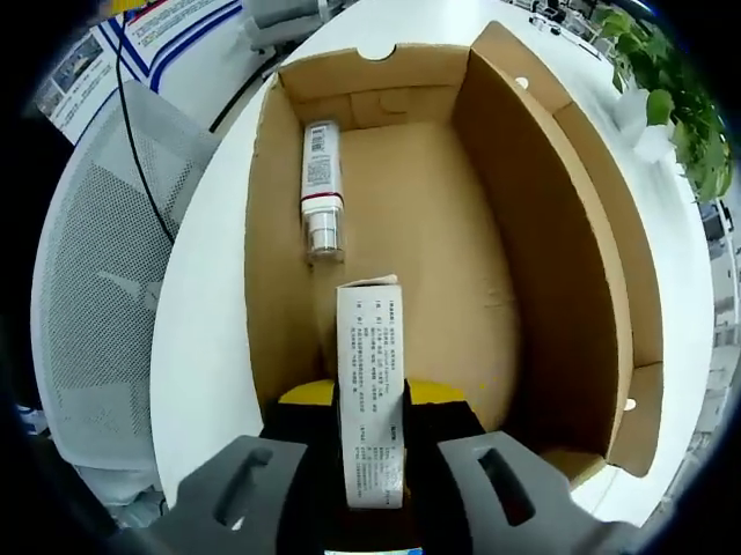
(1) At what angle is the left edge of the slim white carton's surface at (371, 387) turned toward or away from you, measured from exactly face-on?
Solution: 1° toward
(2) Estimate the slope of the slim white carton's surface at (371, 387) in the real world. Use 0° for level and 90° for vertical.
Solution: 6°
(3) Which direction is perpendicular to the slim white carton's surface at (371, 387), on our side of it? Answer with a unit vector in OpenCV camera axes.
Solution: (0.02, -0.23, -0.97)
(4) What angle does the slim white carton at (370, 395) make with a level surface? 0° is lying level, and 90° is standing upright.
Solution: 0°
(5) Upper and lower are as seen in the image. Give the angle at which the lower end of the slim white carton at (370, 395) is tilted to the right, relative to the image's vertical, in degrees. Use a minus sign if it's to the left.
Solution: 3
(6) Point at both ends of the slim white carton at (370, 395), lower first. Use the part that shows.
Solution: (376, 510) and (365, 276)
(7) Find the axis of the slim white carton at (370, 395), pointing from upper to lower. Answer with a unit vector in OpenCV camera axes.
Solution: (0.04, 0.97, -0.23)
